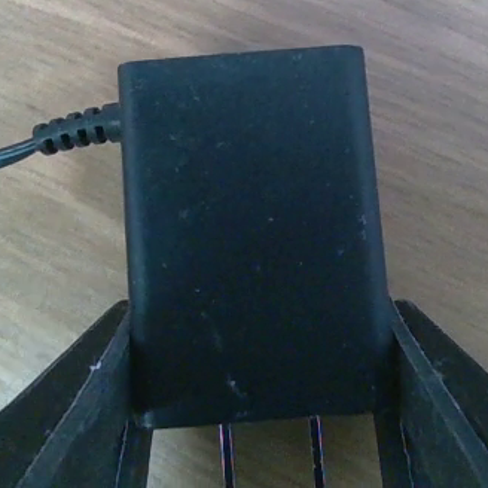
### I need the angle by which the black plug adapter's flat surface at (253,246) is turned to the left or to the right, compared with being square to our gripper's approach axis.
0°

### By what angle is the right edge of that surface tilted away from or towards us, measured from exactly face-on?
1° towards us

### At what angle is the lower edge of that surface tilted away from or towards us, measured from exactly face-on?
3° away from us

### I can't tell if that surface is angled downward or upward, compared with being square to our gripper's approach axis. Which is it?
upward

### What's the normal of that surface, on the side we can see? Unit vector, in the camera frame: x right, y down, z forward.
[-0.04, 0.05, -1.00]

